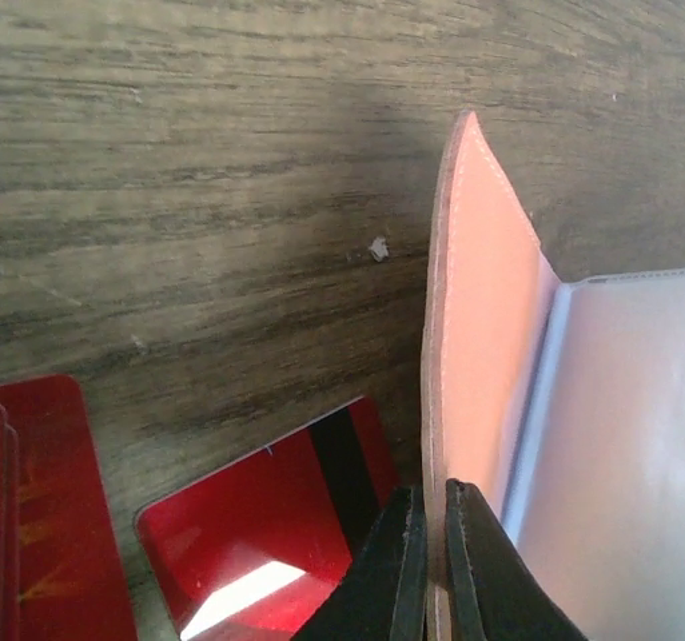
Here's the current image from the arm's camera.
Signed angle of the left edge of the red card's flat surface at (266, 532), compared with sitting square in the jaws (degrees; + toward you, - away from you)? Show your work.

Normal (right, down, forward): (0.53, -0.06, -0.84)
Line between the fingertips: (0.98, -0.01, -0.18)
Result: 42

